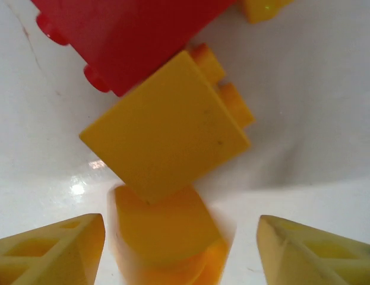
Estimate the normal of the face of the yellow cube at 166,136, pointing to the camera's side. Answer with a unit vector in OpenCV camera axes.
[-0.02, 0.46, -0.89]
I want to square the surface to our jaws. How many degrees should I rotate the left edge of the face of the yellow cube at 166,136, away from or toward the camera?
Turn it 2° toward the camera.
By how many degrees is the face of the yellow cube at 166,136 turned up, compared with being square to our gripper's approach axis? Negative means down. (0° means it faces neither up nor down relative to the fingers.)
-1
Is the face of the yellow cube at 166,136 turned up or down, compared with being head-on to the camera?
Down.
